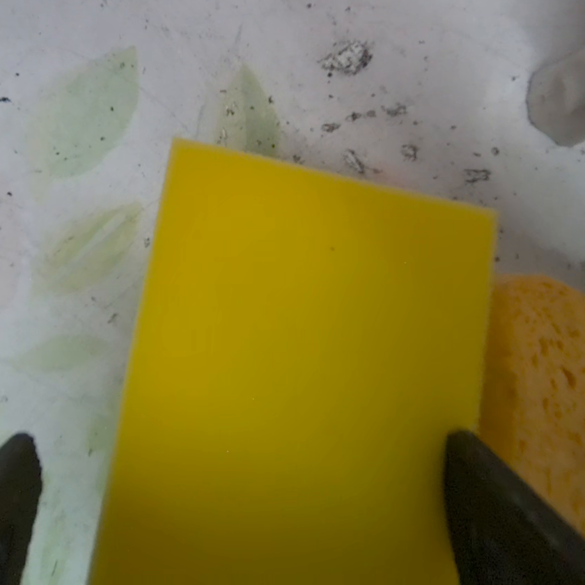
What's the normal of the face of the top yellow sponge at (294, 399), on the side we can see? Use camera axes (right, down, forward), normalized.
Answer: x=0.18, y=0.03, z=-0.98
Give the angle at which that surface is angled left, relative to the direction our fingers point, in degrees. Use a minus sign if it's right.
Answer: -5
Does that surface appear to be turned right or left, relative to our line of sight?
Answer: right
